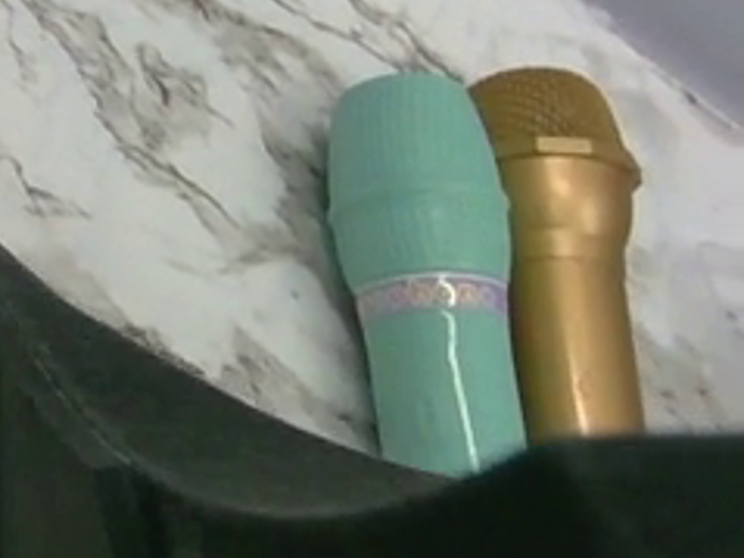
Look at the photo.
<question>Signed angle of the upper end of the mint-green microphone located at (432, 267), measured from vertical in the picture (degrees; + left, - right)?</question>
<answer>9</answer>
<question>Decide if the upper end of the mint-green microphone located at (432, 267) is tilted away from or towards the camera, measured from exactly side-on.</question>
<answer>away</answer>
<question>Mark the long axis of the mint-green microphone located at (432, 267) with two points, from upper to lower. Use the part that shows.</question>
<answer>(402, 74) and (463, 472)</answer>
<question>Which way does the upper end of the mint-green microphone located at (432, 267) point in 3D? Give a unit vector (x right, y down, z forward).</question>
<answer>(-0.09, -0.97, 0.24)</answer>
